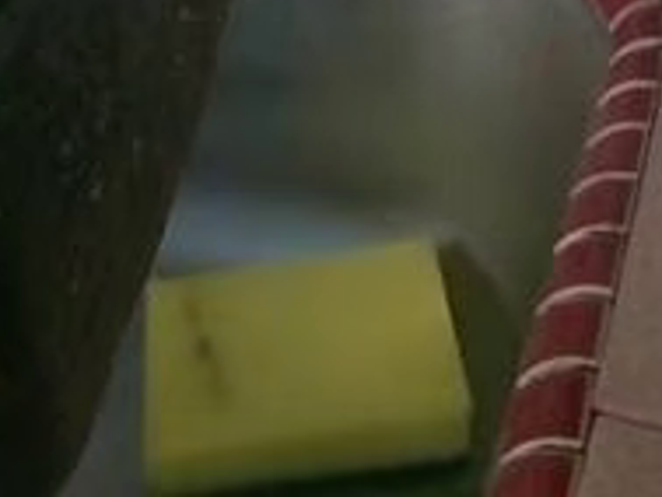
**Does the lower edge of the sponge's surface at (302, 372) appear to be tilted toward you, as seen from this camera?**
yes

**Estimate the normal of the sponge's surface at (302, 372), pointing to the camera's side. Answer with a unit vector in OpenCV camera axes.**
[-0.05, -0.64, -0.77]

